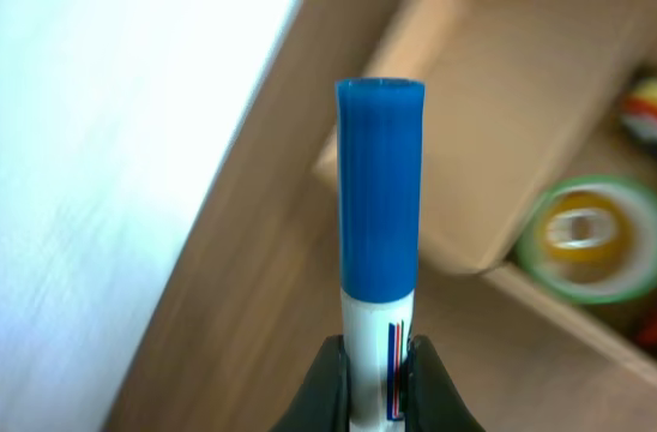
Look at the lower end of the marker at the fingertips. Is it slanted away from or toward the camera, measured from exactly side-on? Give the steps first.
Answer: Ends: lower <376, 430>; upper <381, 78>
Axis, upper to lower (right, down, forward): x=0.03, y=0.95, z=0.32
Result: Away.
